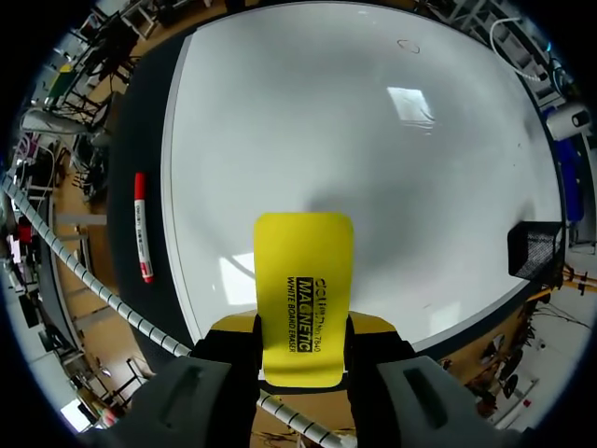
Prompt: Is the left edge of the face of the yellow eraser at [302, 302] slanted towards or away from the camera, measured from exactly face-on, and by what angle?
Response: 0°

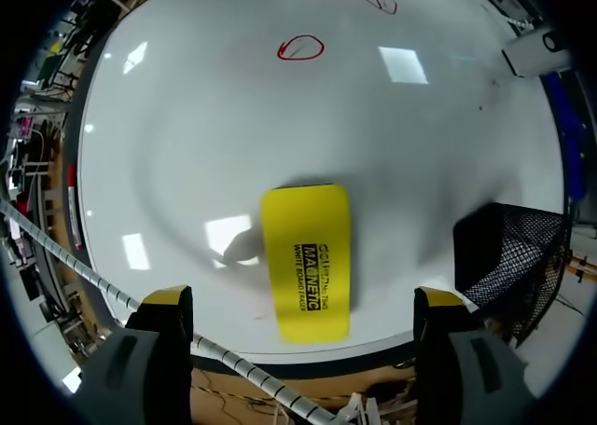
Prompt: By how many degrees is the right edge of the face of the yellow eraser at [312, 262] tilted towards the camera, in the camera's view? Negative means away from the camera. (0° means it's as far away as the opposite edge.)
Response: 0

